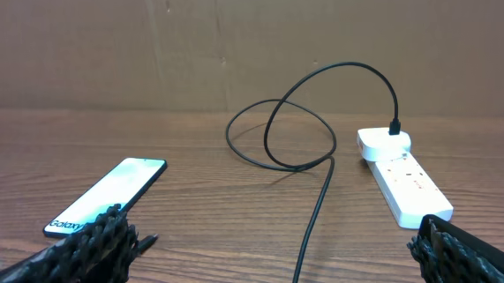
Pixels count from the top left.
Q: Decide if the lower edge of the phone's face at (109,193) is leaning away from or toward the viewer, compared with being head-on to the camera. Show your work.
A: Normal (right, down, forward): (-0.08, -0.87, -0.49)
Result: toward the viewer
